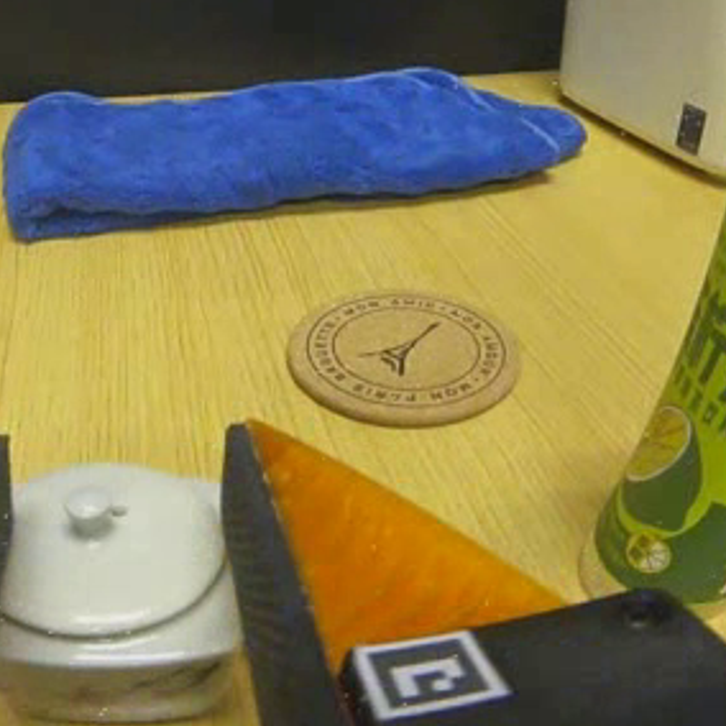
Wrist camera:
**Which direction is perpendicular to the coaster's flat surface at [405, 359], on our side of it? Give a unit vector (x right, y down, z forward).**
[0.07, -0.77, -0.63]

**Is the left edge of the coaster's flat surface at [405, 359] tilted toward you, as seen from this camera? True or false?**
True

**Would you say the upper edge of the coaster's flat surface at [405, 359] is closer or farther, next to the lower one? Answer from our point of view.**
Farther

